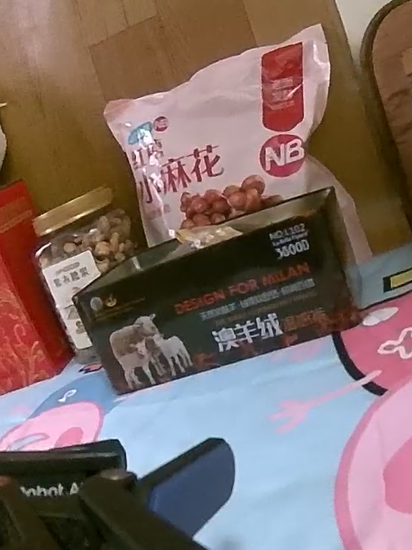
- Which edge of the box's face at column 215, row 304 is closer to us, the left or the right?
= Right.
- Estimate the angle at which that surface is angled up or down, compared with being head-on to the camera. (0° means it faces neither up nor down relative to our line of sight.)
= Down by 20°.
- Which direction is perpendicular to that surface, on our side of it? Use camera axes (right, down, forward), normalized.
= [-0.27, 0.28, -0.92]
